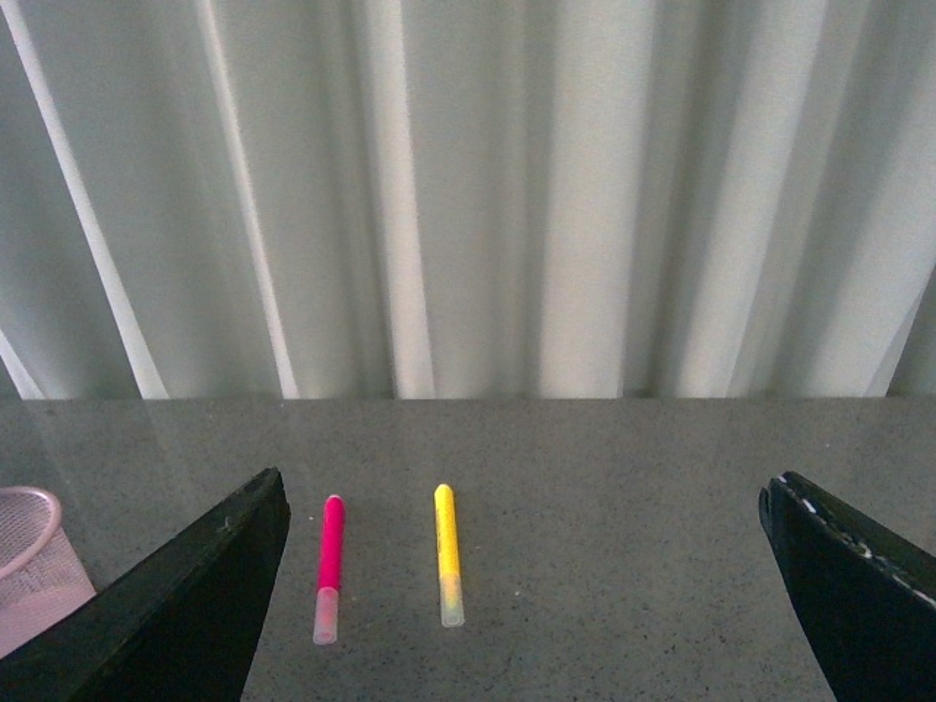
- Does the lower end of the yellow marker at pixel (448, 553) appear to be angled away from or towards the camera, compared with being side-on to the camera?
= towards the camera
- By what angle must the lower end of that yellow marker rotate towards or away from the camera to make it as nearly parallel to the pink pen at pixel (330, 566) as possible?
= turn it 1 deg away from the camera
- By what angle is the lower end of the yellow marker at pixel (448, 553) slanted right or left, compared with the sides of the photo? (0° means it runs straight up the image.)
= 4 deg right
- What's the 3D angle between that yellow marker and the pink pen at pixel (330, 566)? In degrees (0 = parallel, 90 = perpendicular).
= 3 deg
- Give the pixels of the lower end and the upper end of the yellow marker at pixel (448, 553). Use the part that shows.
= (452, 626) and (443, 484)
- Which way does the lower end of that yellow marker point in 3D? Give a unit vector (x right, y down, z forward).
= (0.08, 0.51, -0.86)
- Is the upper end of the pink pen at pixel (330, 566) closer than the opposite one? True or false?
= false
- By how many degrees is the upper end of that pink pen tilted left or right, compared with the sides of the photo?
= 4 deg right
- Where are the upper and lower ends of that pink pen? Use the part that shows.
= (335, 495) and (324, 644)
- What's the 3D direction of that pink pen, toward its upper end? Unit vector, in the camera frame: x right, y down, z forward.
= (-0.13, -0.52, 0.85)
